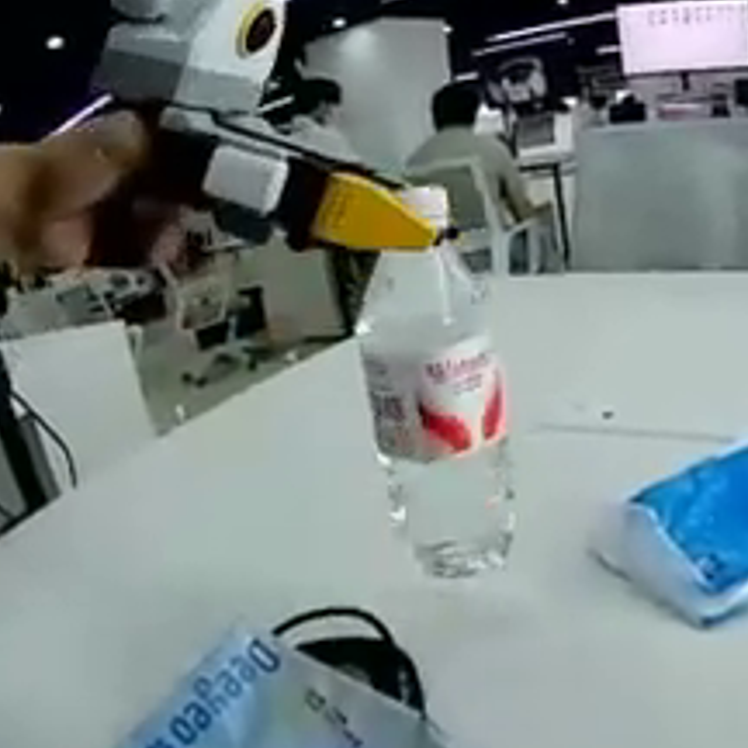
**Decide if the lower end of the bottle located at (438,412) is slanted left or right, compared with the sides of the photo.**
right

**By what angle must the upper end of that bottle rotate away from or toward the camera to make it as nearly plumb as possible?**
turn it 1 degree toward the camera

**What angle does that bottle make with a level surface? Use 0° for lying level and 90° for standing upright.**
88 degrees

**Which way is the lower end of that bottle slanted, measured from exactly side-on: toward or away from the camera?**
away from the camera

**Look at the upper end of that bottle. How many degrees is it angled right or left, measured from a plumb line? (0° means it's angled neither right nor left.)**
1 degree right

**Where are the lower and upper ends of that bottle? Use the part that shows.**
(471,574) and (411,248)

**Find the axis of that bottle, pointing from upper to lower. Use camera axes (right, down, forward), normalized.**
x=0.20, y=0.95, z=0.25

